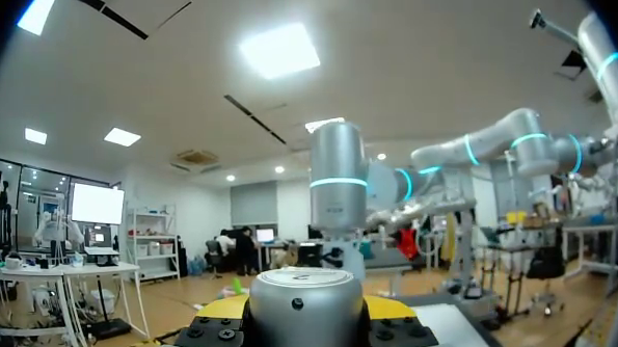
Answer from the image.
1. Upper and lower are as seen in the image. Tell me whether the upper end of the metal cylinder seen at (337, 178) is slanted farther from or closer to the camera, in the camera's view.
farther
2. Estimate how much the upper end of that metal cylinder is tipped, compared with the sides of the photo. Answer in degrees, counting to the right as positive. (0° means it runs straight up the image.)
-1
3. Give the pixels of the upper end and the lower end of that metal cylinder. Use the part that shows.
(336, 122) and (337, 234)
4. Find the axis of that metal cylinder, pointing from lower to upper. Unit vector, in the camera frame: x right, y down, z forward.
x=0.02, y=-0.96, z=0.27
